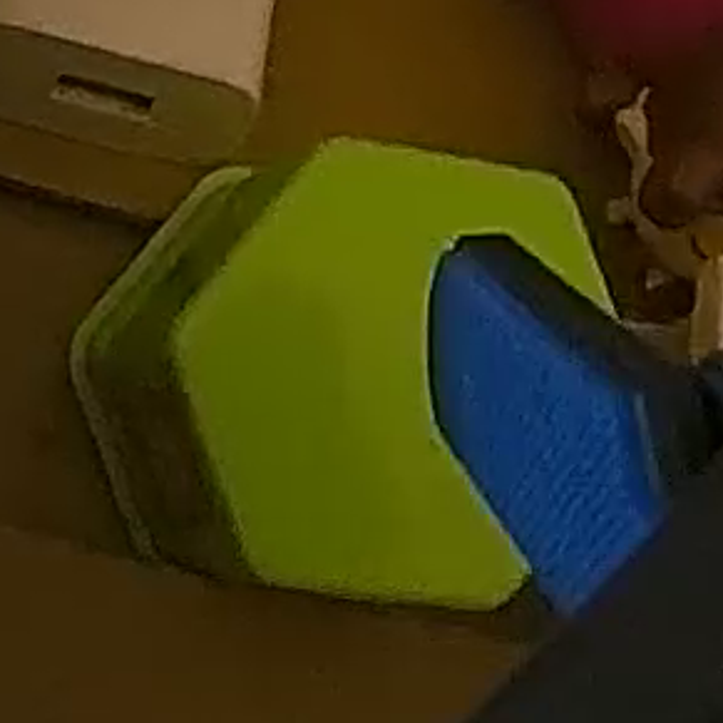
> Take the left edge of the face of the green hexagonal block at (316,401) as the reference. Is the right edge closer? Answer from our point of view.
no
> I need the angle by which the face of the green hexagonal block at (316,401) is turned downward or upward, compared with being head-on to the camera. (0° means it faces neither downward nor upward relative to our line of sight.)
4° downward
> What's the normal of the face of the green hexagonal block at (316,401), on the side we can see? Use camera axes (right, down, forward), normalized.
(0.22, 0.05, -0.97)
